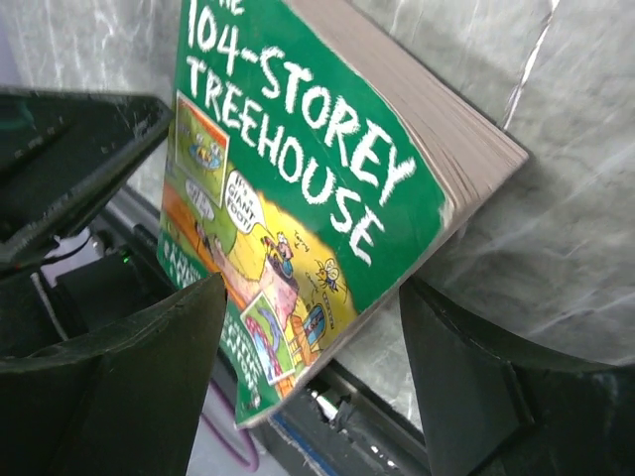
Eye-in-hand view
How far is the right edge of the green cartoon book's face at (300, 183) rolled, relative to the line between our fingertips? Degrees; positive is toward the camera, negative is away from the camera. 44
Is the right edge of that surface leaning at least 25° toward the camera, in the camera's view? yes
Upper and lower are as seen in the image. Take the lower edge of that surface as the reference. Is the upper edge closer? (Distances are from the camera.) yes
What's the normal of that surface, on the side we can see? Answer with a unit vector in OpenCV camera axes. x=-0.71, y=0.29, z=-0.64
